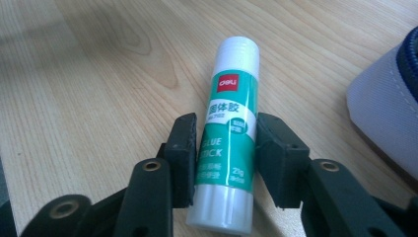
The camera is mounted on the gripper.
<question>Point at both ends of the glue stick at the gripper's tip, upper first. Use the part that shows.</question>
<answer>(240, 36) and (218, 231)</answer>
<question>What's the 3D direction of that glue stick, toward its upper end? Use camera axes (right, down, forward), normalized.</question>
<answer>x=0.15, y=-0.88, z=0.45</answer>
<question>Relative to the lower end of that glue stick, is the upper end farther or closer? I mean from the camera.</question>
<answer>farther</answer>
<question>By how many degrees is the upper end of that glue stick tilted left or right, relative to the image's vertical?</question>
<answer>right by 6 degrees</answer>
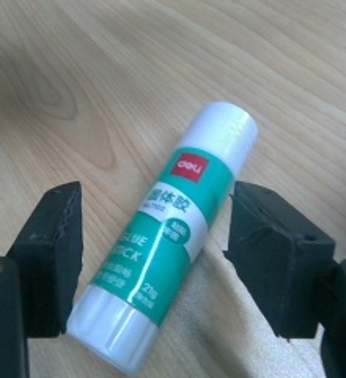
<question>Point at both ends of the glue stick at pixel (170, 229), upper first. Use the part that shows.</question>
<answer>(237, 106) and (99, 355)</answer>
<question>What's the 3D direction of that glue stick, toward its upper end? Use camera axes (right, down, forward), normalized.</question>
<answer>x=0.45, y=-0.78, z=0.43</answer>
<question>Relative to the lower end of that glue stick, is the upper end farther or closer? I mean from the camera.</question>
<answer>farther</answer>
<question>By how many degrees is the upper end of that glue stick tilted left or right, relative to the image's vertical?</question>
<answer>right by 29 degrees</answer>
